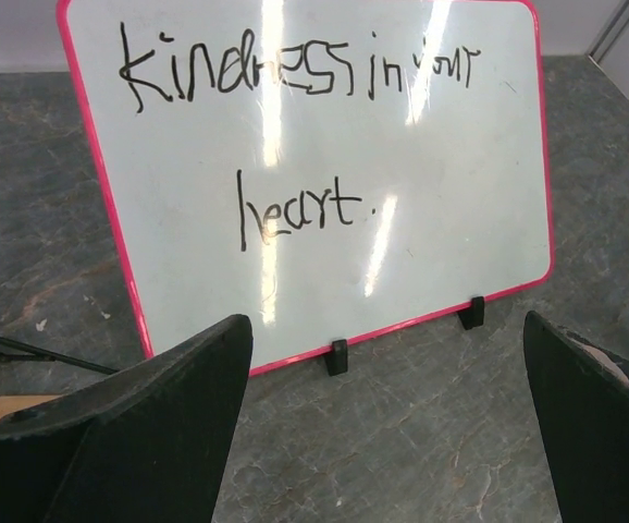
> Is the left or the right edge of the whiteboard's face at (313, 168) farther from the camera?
right
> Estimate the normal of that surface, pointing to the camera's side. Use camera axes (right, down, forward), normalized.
x=0.31, y=0.13, z=-0.94
